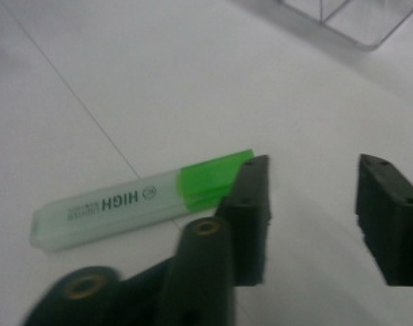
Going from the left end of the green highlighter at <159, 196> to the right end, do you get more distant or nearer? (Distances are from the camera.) Nearer
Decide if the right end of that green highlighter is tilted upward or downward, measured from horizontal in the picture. Up
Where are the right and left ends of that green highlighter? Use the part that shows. <256, 165> and <29, 237>
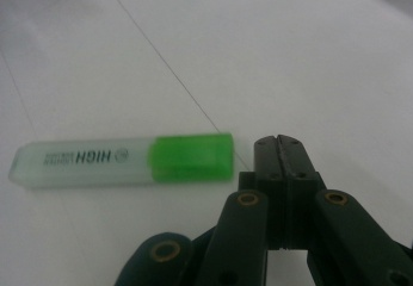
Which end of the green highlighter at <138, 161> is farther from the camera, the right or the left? Left
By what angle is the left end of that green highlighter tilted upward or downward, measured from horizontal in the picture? 2 degrees down
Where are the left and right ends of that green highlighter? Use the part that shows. <10, 166> and <233, 157>
